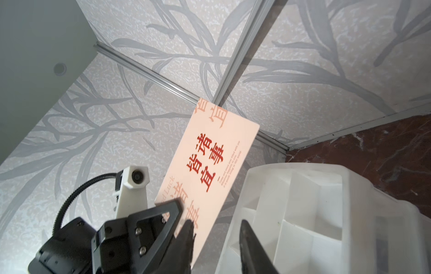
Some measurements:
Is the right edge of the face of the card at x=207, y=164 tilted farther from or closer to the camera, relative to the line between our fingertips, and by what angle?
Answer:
40° closer
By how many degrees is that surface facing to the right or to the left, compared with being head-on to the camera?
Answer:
43° left
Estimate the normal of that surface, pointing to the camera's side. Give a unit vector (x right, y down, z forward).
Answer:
(-0.64, -0.22, -0.74)
